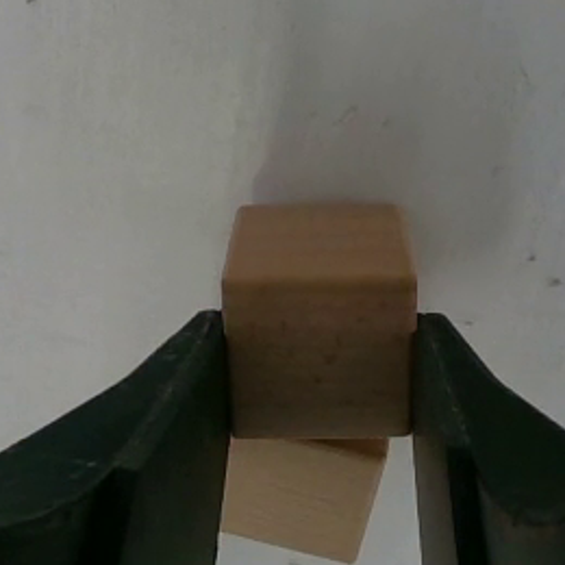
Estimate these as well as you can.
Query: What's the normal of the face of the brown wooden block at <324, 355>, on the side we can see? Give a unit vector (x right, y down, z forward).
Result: x=-0.16, y=0.46, z=-0.87
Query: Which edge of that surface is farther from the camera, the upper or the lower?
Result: the lower edge
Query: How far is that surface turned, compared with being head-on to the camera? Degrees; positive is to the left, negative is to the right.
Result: 8
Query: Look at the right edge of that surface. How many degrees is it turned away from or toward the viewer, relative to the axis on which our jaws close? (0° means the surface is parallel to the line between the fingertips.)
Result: 5 degrees toward the viewer
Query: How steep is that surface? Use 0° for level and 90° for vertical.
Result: 6 degrees
